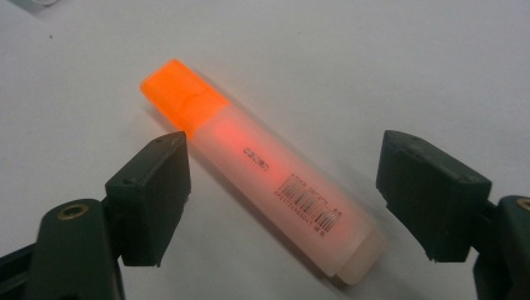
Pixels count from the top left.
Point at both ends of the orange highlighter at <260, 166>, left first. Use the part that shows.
<152, 71> and <372, 265>

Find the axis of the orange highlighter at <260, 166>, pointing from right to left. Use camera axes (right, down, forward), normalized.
x=-0.72, y=-0.61, z=0.33

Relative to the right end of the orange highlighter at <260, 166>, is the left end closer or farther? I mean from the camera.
Farther.

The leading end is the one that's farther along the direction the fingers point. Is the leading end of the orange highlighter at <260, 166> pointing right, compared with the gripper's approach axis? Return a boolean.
False

